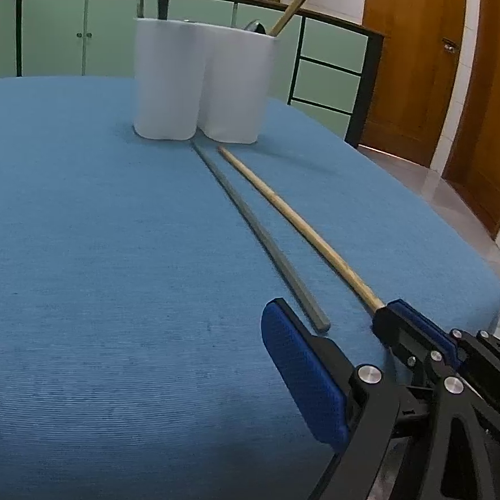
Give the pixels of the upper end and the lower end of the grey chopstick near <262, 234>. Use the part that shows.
<191, 140> and <326, 332>
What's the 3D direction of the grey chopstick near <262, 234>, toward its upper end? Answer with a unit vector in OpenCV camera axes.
x=-0.41, y=-0.63, z=0.66
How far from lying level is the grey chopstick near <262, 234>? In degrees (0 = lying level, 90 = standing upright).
1°.
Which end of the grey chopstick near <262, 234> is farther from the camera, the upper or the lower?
Upper.
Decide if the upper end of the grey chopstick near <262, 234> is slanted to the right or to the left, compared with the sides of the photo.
Left.
